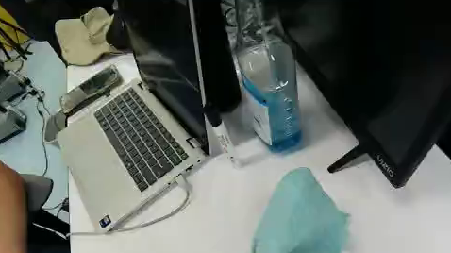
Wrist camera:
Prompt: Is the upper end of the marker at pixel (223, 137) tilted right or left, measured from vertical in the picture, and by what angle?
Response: 26° left

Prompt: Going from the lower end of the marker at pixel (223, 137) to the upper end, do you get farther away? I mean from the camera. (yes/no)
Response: No

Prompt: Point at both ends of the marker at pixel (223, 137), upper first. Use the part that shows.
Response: (207, 104) and (238, 167)

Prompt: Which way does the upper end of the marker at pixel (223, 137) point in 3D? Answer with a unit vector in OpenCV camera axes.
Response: [-0.32, -0.71, -0.62]

